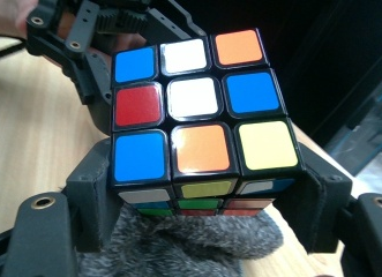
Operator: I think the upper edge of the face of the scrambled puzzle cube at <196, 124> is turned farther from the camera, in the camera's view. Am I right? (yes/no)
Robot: Yes.
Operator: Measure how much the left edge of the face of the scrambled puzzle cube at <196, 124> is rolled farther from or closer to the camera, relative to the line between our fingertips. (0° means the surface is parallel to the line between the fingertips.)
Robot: Farther from the camera by 7 degrees.
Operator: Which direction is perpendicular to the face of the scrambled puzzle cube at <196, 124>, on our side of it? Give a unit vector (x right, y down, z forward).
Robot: [-0.05, -0.42, -0.91]
